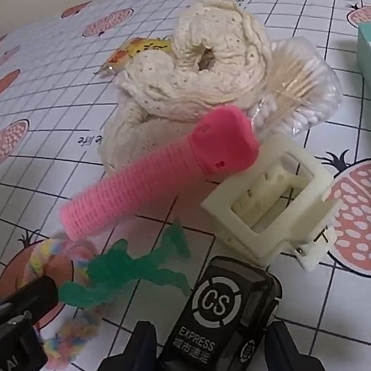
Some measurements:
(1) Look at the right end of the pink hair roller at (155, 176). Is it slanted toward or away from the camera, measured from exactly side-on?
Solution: Toward.
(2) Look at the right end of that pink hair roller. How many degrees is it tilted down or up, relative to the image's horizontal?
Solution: 28 deg up.
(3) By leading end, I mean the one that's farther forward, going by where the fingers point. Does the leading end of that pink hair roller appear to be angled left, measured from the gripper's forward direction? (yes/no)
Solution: Yes.
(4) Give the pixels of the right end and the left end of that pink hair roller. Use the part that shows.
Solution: (254, 128) and (59, 231)
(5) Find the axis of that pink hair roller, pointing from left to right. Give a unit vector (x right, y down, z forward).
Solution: x=0.84, y=-0.41, z=-0.35
